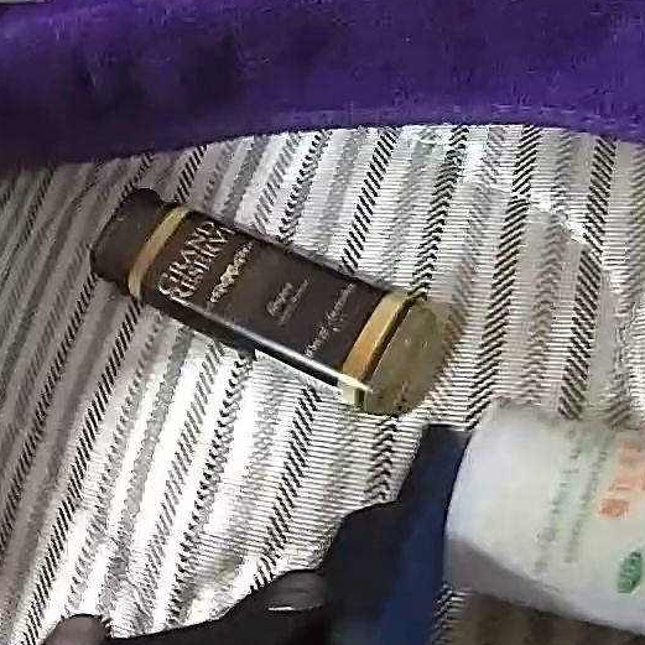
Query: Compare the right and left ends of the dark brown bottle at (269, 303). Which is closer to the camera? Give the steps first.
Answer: Ends: left (102, 224); right (442, 376)
Axis, right to left (right, down, forward): (-0.82, -0.34, 0.47)
Result: The right end.
